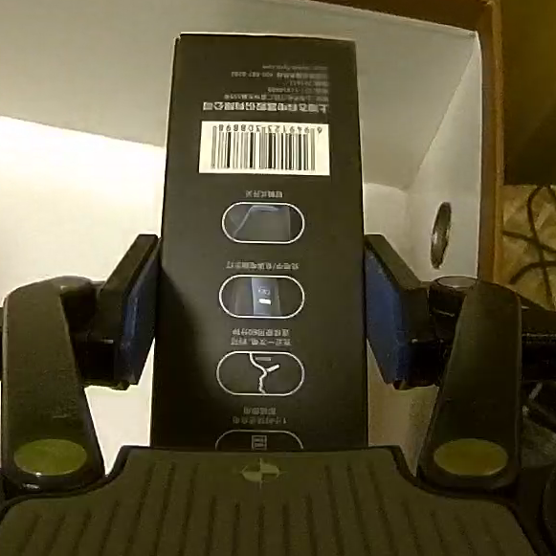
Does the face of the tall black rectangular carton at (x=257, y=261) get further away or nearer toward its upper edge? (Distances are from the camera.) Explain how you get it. Normal (right, down, forward): [0.05, -0.21, -0.98]
Result: further away
